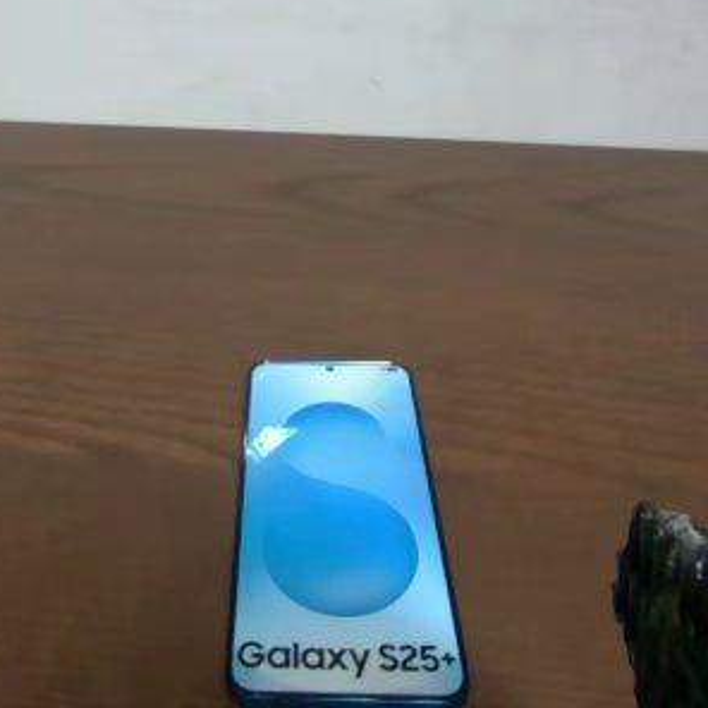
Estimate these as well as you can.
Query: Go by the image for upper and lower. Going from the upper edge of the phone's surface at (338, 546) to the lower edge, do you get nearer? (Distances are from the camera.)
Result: yep
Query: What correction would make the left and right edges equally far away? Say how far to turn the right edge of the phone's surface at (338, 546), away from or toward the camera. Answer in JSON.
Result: {"turn": "toward", "degrees": 4}
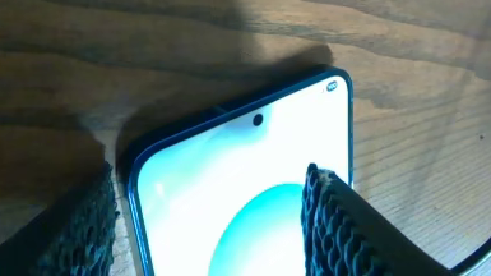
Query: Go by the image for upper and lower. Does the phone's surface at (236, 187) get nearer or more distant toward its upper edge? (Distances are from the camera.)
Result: nearer
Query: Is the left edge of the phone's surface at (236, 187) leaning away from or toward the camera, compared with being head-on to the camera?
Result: toward
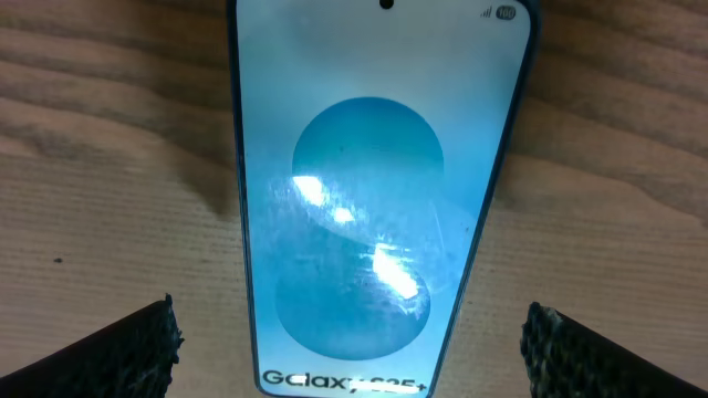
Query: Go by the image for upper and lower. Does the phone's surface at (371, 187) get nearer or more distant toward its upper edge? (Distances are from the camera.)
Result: nearer
